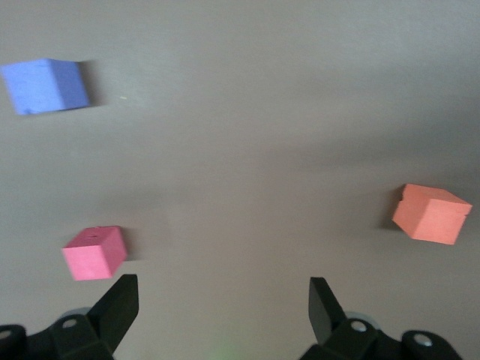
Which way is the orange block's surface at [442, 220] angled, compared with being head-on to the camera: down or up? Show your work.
Normal (right, down, forward): (-0.07, 0.33, -0.94)
Result: down
